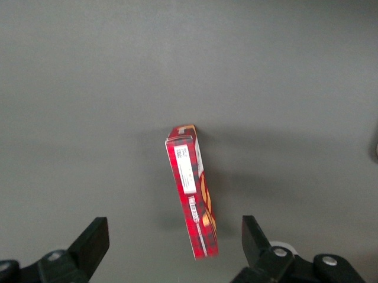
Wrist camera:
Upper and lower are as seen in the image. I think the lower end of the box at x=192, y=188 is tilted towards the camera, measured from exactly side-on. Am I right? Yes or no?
no

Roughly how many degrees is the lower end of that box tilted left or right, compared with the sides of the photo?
right by 14 deg

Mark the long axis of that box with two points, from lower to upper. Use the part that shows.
x=209, y=256 and x=177, y=126

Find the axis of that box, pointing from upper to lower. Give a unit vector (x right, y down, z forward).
(0.22, 0.94, 0.24)

